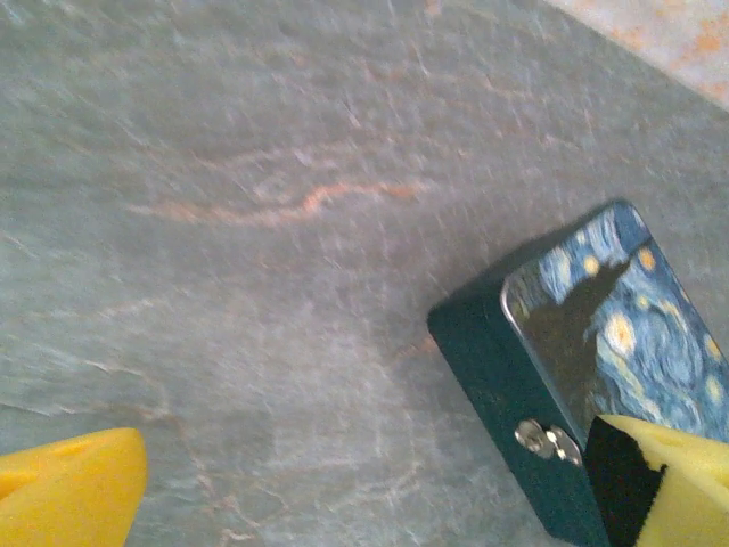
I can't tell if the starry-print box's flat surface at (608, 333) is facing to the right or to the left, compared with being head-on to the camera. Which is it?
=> Right
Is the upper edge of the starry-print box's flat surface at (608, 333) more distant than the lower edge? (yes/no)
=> Yes
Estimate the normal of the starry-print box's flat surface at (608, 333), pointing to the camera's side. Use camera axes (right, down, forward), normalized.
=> (0.39, -0.23, -0.89)
